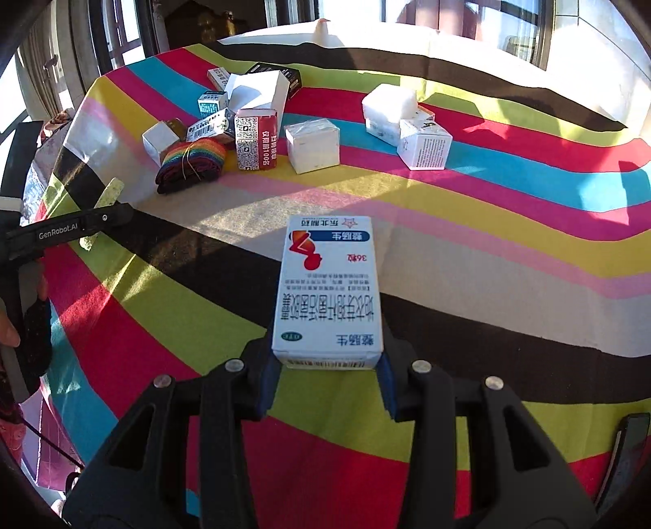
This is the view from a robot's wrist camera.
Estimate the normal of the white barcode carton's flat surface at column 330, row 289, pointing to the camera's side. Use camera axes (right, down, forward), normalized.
[-0.03, -0.52, -0.85]
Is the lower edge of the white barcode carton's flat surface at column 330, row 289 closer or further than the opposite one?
closer
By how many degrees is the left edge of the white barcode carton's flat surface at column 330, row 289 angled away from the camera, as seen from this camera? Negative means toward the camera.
1
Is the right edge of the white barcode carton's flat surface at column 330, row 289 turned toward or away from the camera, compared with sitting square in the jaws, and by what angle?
toward by 1 degree
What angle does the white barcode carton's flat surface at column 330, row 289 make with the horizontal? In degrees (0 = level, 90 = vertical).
5 degrees
